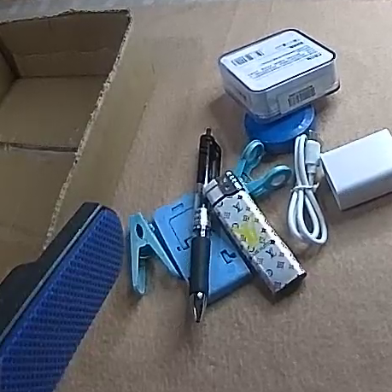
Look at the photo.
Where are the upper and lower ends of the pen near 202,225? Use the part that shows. 211,128 and 196,321
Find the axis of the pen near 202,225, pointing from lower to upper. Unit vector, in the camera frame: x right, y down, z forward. (0.09, -0.80, 0.59)
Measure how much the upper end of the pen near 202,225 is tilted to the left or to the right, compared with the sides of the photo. 4° to the right
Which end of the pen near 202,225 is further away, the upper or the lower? the upper end
